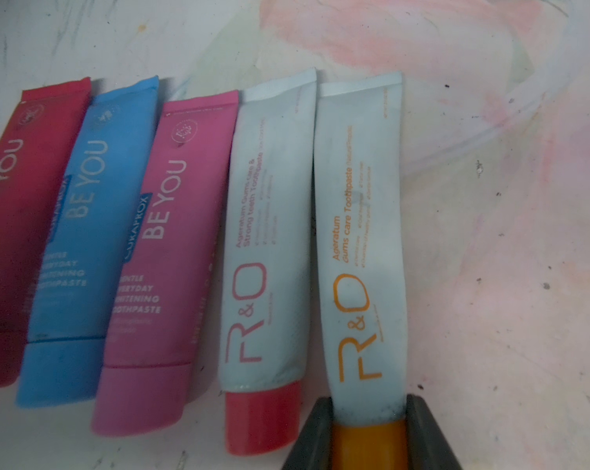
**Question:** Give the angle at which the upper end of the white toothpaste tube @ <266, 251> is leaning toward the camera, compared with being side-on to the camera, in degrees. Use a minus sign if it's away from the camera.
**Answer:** -24

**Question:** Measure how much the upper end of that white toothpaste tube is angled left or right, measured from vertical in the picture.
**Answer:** Right by 2°

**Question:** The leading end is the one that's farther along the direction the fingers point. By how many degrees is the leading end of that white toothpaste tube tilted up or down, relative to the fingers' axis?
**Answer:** Up by 47°

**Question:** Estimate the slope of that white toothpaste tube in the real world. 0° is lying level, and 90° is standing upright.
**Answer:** 5°

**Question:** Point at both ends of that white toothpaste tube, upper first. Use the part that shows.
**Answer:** <271, 57> and <261, 452>

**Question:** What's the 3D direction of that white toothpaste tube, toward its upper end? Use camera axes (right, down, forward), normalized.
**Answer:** x=0.00, y=-0.94, z=0.34

